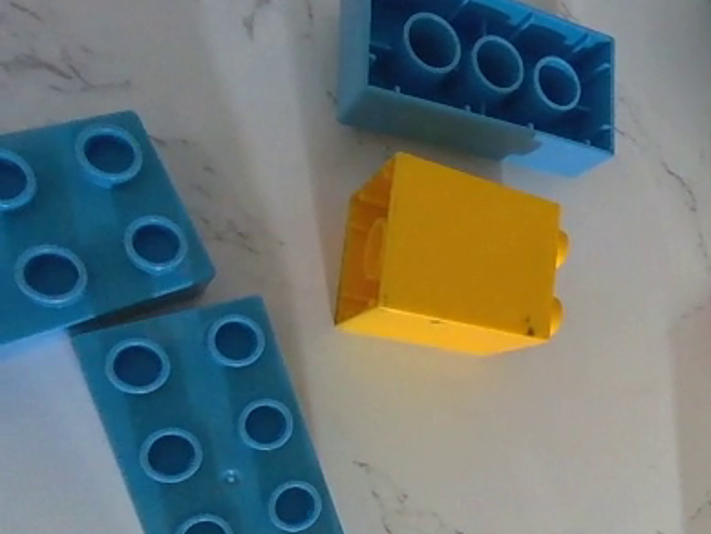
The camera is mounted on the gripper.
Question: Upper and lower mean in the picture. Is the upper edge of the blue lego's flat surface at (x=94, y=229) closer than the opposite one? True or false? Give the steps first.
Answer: Normal (right, down, forward): (0.32, -0.22, -0.92)
Result: False.

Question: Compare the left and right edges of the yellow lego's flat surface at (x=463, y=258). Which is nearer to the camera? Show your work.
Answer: Normal (right, down, forward): (0.28, -0.20, -0.94)
Result: The left edge.

